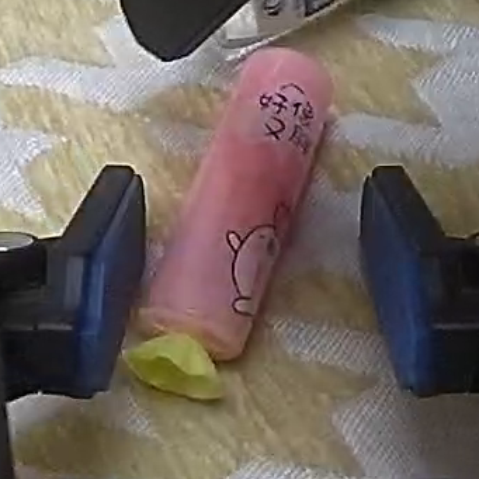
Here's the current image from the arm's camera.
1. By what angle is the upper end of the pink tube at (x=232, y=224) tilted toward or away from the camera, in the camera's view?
away from the camera by 21 degrees
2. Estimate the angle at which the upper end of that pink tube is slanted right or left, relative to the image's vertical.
right by 23 degrees
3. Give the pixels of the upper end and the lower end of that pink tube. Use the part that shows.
(x=303, y=54) and (x=160, y=392)
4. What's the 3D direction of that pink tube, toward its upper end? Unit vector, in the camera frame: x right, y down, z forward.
(0.36, -0.87, 0.34)
